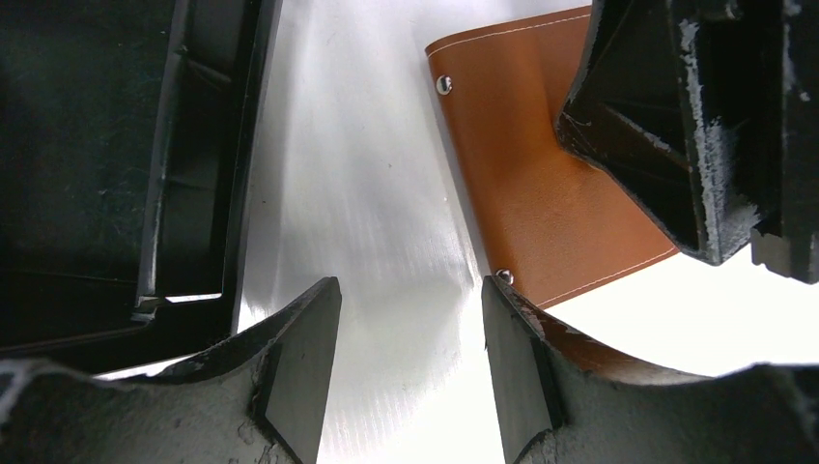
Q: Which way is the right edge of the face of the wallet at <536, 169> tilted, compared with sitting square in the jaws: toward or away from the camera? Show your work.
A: Normal (right, down, forward): (0.13, 0.04, -0.99)
Line between the fingertips: (1.00, -0.01, -0.01)
Result: Away.
